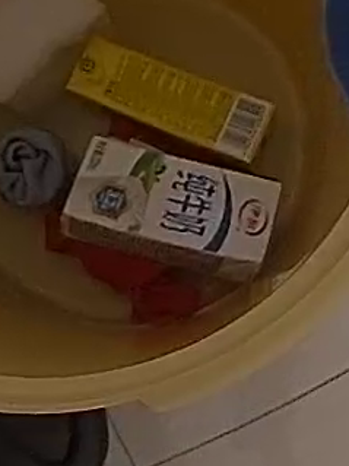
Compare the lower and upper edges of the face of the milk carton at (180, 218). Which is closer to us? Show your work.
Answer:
Normal (right, down, forward): [0.02, -0.22, -0.97]
Result: Lower
